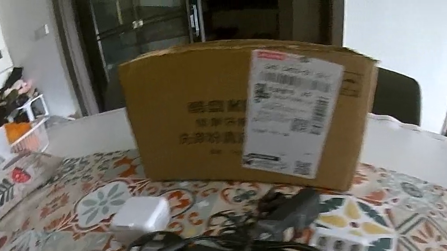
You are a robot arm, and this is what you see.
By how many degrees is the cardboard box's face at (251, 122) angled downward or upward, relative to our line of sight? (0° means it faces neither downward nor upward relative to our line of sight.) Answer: downward by 22 deg
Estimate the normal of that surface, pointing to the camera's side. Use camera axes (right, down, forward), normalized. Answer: x=-0.20, y=0.38, z=-0.90
